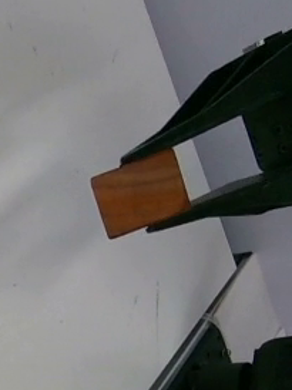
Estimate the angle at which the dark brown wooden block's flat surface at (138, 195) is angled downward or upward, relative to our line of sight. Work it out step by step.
Normal (right, down, forward): (0.43, -0.10, -0.90)
Result: 6° up
